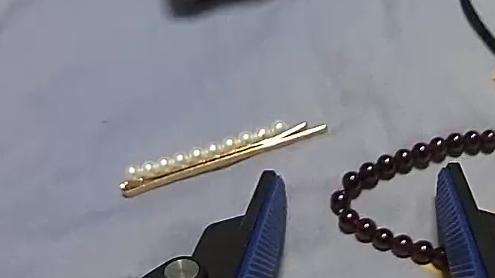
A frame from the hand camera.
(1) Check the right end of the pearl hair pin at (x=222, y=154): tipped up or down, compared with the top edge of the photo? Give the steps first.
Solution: Ends: right (x=325, y=121); left (x=119, y=185)
Result: Up
